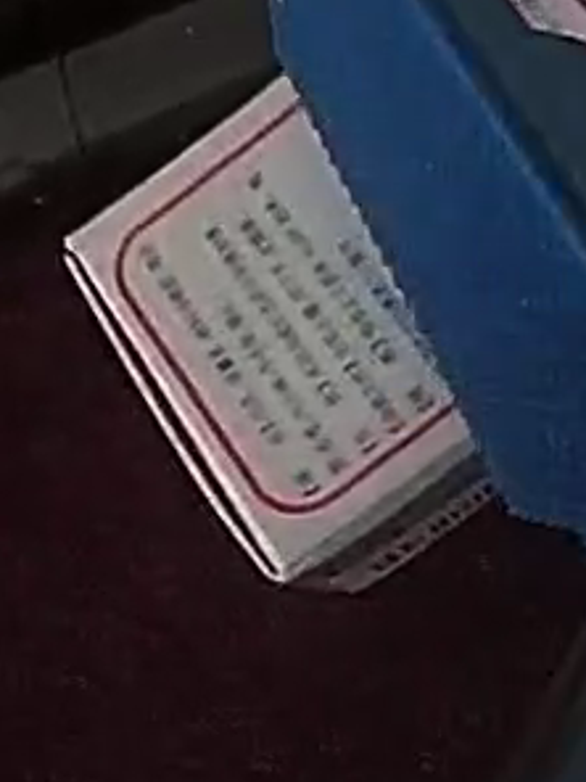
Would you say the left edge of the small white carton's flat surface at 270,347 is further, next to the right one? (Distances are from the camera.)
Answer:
Yes.
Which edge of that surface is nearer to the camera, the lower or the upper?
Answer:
The lower edge.
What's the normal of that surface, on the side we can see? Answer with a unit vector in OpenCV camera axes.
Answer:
[-0.22, -0.14, -0.97]
